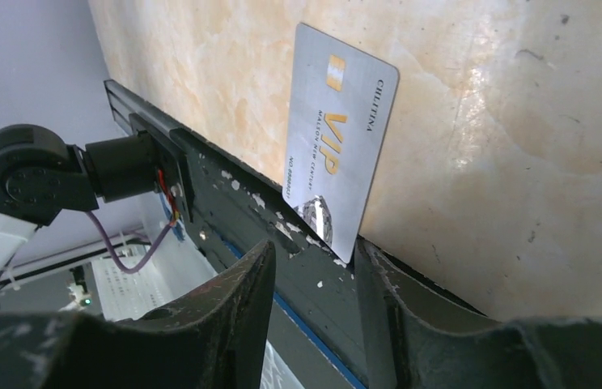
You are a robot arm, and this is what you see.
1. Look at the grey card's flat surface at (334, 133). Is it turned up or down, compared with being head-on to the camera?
down
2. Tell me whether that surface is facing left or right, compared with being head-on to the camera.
left
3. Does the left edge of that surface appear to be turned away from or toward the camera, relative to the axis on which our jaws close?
away
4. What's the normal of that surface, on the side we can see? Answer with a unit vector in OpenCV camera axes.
[-0.83, 0.28, -0.49]
